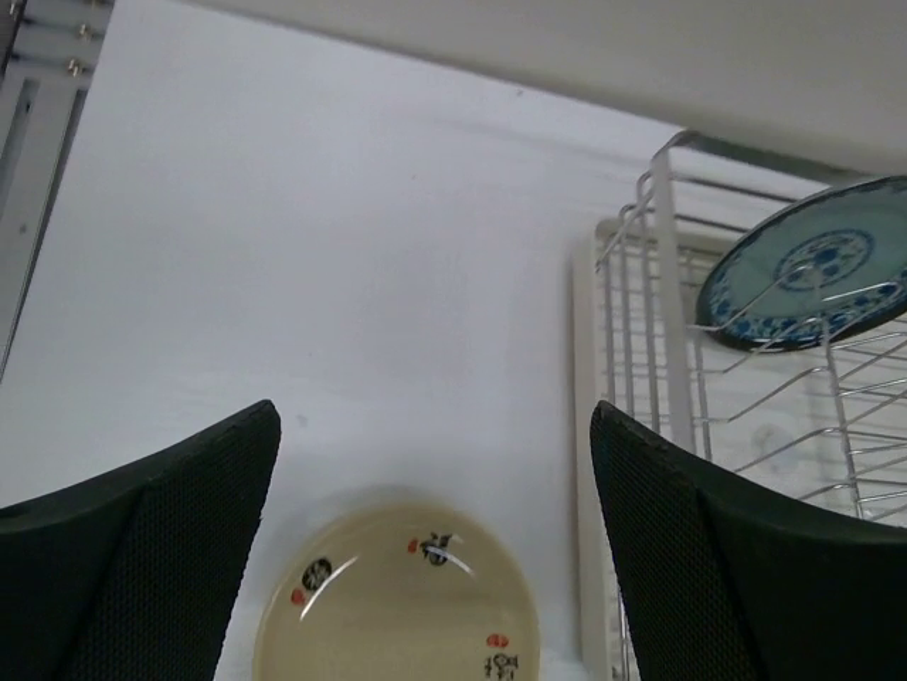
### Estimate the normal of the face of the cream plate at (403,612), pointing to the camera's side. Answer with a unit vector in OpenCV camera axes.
(0.26, -0.27, -0.93)

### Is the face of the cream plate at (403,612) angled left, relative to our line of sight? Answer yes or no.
No

